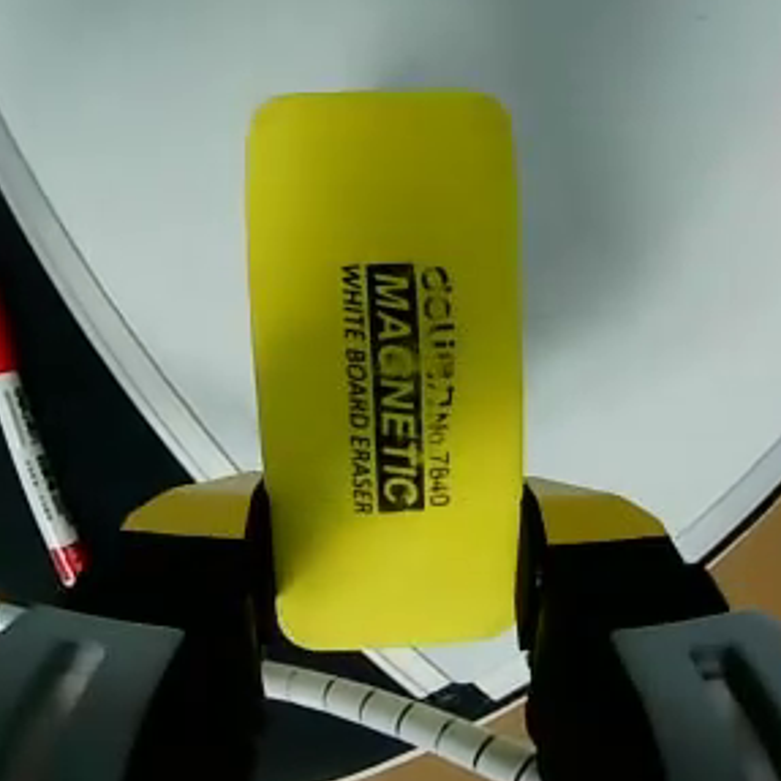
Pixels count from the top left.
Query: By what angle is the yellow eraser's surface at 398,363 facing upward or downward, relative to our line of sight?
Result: Downward by 4 degrees
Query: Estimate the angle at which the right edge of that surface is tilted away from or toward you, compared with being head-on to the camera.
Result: Away from me by 5 degrees
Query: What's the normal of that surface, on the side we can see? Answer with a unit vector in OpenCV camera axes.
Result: x=0.07, y=0.12, z=-0.99
